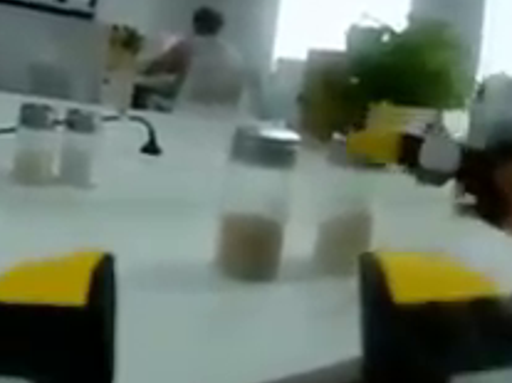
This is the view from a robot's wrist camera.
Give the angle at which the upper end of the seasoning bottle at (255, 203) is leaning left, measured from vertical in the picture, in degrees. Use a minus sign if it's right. -8
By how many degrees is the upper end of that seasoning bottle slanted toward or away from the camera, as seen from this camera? toward the camera by 17 degrees
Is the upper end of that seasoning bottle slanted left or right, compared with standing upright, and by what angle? left by 1 degree
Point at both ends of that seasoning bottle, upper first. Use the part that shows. (266, 127) and (244, 279)
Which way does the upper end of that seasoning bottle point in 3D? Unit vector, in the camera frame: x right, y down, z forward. x=0.13, y=-0.95, z=-0.27
